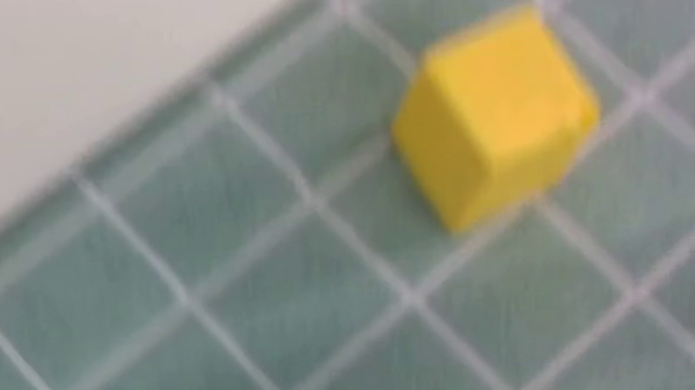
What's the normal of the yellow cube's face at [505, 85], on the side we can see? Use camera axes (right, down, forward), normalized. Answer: x=0.16, y=-0.44, z=-0.88
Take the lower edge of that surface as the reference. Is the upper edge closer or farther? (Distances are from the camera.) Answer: farther
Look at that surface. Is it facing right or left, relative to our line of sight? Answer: right
